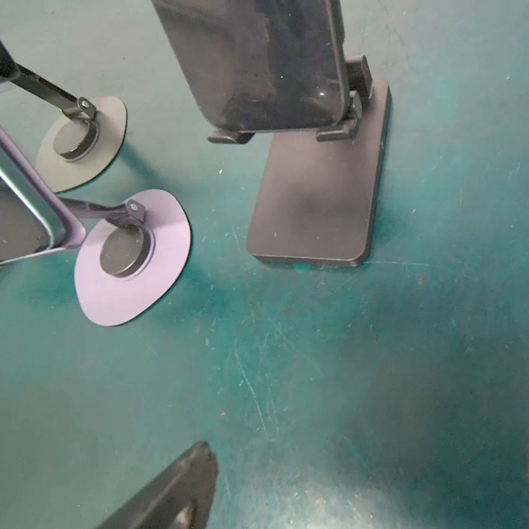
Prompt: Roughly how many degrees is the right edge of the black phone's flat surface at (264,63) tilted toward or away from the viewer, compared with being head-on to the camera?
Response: 25 degrees toward the viewer

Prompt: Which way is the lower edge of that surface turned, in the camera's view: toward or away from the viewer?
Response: Away from the viewer

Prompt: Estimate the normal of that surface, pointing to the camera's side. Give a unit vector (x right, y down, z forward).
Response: (-0.40, 0.64, -0.65)

